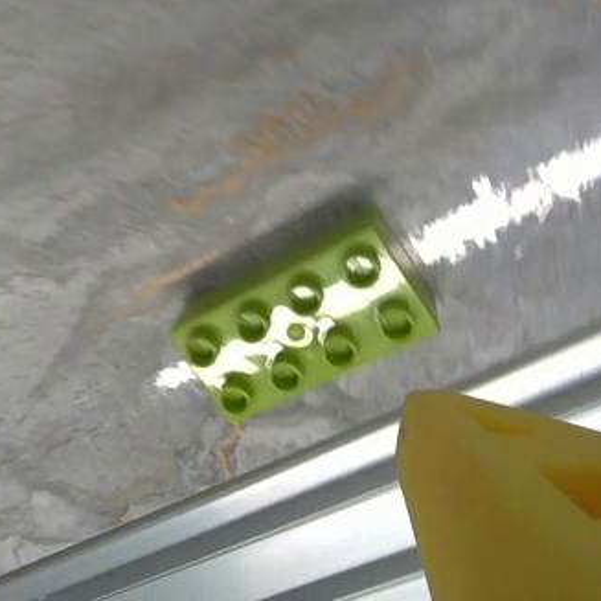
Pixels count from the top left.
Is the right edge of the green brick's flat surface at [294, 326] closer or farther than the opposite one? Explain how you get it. Normal (right, down, forward): (-0.15, 0.39, -0.91)
Result: Closer
